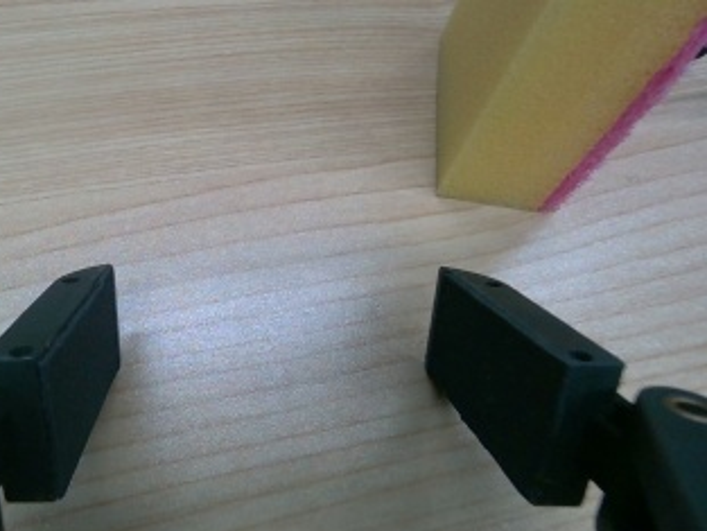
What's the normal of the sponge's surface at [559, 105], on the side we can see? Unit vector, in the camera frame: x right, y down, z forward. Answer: x=-0.12, y=0.82, z=-0.56
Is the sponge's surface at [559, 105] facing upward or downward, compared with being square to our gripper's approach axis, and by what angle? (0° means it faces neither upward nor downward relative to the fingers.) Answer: downward by 41 deg
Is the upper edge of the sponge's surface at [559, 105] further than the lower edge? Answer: no
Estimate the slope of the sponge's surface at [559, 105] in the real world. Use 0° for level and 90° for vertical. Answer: 88 deg
